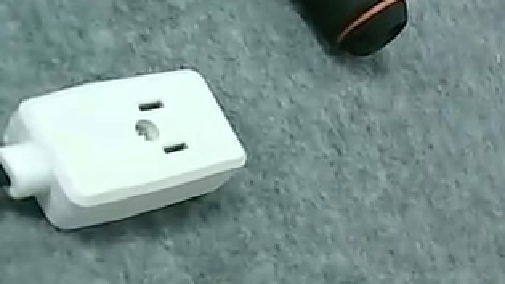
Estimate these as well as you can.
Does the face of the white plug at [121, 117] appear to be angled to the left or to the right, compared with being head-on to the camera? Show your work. Normal (right, down, forward): [0.47, -0.43, -0.77]
Result: right
